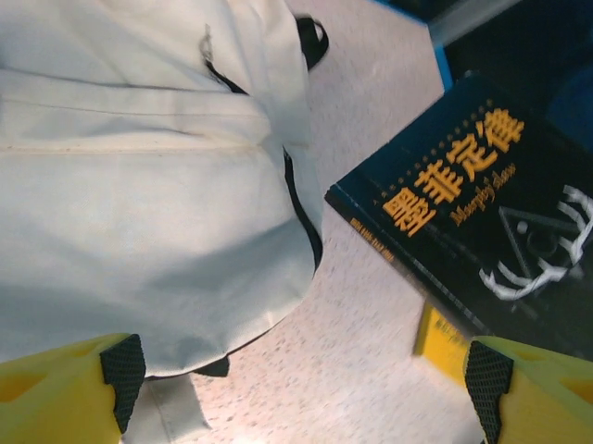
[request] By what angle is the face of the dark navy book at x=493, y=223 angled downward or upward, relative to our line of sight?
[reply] 19° up
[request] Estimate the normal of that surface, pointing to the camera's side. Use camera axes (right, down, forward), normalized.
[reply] (-0.07, -0.30, -0.95)
